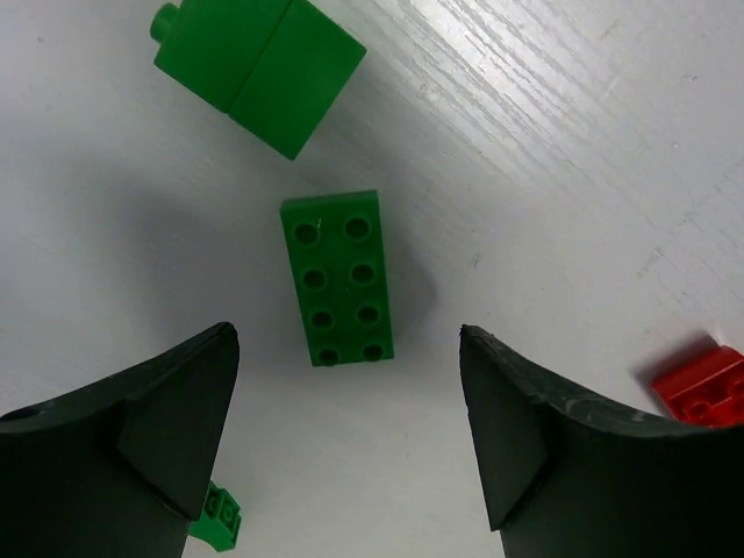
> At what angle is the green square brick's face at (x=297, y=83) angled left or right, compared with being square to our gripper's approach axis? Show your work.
Normal (right, down, forward): (0.06, 0.49, -0.87)
Fingers: (0.00, -0.77, 0.64)
Result: right by 4°
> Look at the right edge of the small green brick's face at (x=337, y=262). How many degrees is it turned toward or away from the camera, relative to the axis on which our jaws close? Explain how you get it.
Normal (right, down, forward): (0.03, 0.46, -0.89)
Line between the fingertips: (1.00, 0.00, 0.01)
Result: away by 1°
